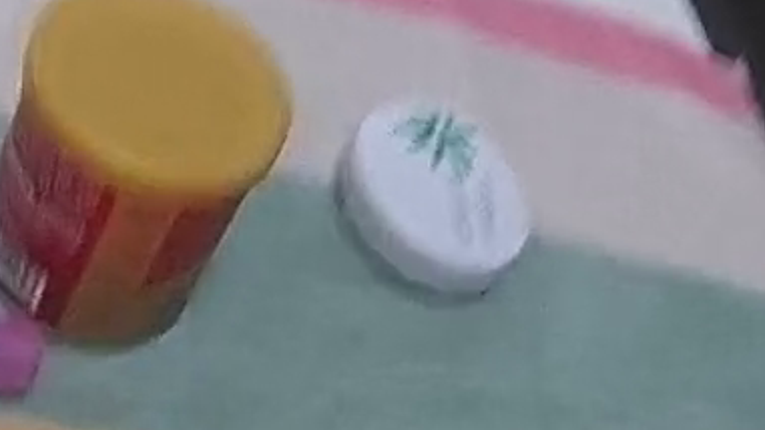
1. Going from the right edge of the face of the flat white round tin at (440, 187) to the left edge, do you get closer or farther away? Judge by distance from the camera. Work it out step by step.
Normal (right, down, forward): [0.44, -0.58, -0.68]
Result: Closer.
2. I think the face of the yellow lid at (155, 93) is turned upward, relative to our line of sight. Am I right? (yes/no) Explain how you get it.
Normal (right, down, forward): [0.45, -0.57, -0.69]
Result: Yes.
